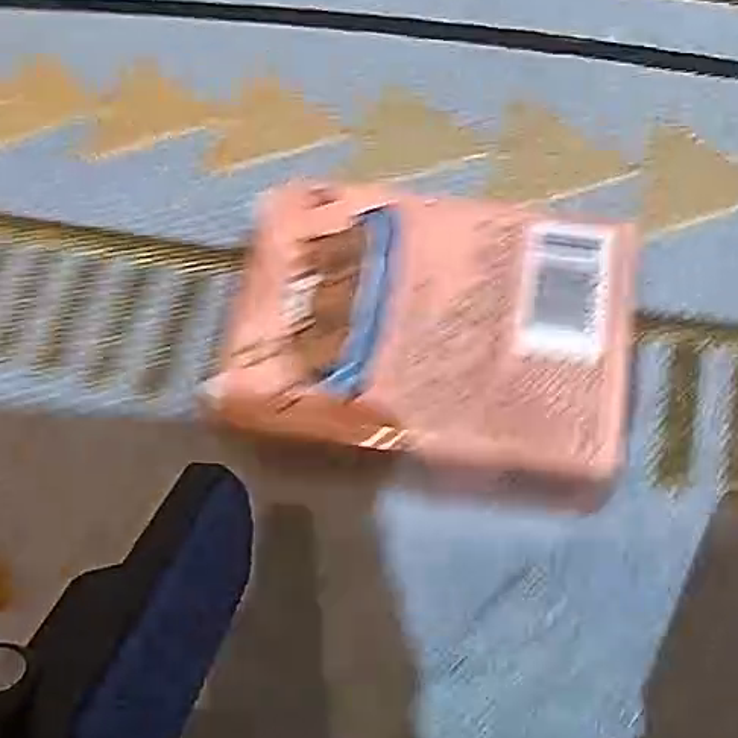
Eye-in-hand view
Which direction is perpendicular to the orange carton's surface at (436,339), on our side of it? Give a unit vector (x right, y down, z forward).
(-0.12, -0.36, -0.92)
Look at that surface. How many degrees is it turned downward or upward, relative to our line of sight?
up by 23 degrees
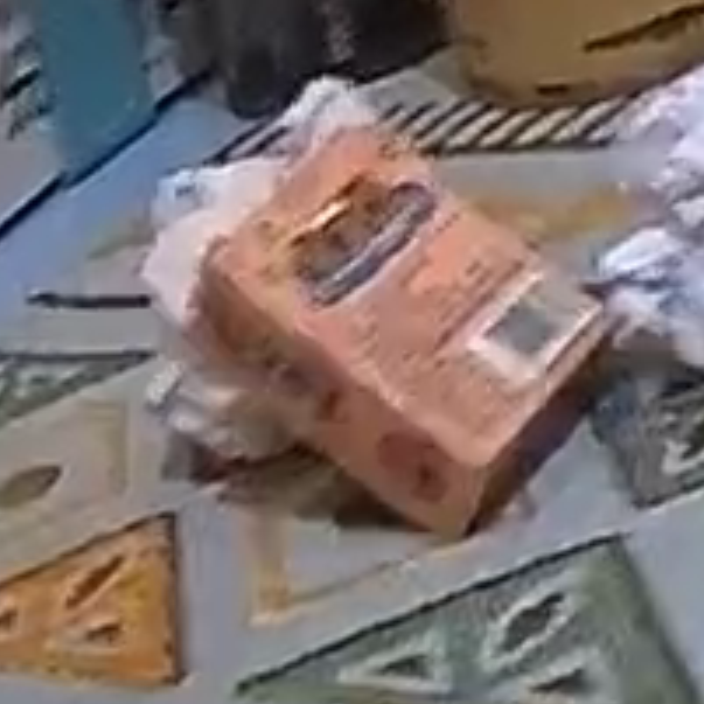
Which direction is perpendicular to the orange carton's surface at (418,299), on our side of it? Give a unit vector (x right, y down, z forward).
(0.19, -0.61, -0.77)
